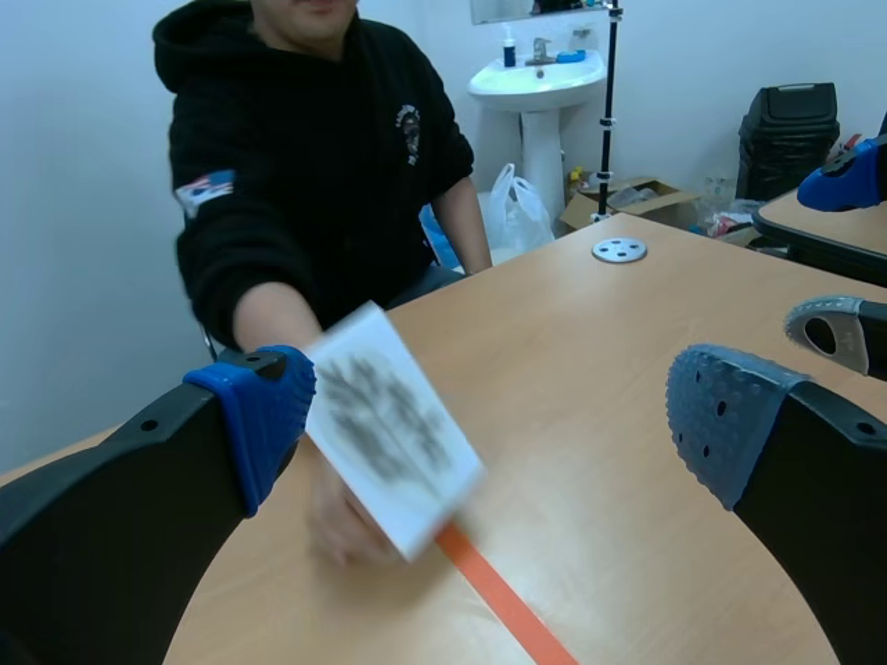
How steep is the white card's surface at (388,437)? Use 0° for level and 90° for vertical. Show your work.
Normal (right, down, forward): [0.57, -0.19, -0.80]
Up: [-0.11, -0.84, -0.53]
Result: 59°
